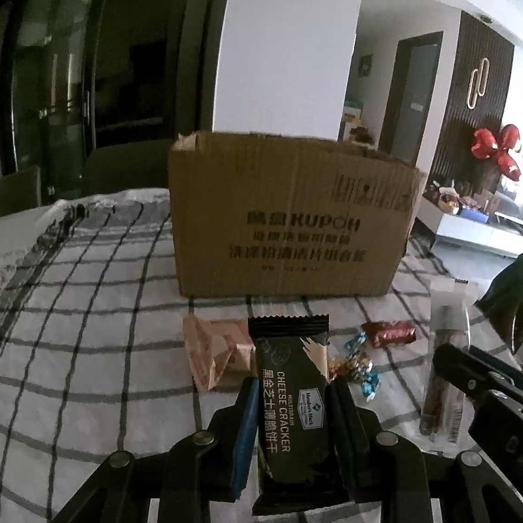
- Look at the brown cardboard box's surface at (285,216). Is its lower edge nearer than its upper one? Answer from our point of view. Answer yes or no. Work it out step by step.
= Normal (right, down, forward): [0.06, 0.53, -0.84]
Result: no
